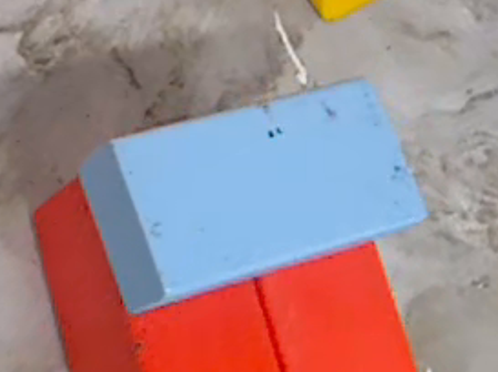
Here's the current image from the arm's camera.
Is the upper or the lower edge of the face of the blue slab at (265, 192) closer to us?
Lower
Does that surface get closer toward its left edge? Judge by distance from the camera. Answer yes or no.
Yes
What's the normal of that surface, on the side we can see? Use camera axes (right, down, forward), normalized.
x=0.52, y=-0.31, z=-0.79
